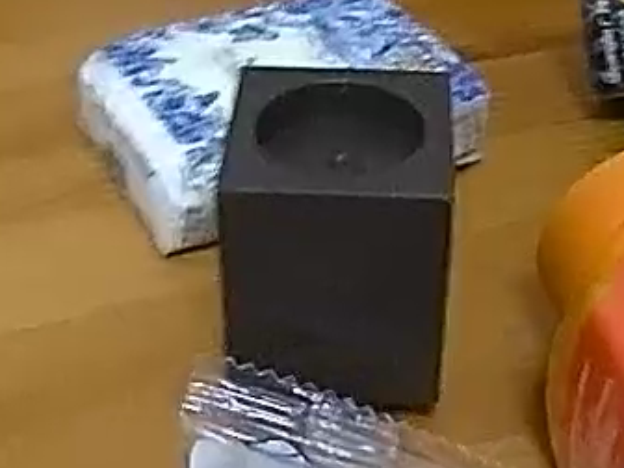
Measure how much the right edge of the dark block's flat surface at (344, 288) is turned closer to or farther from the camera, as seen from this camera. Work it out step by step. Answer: Normal (right, down, forward): [0.01, 0.56, -0.83]
Result: 2 deg farther
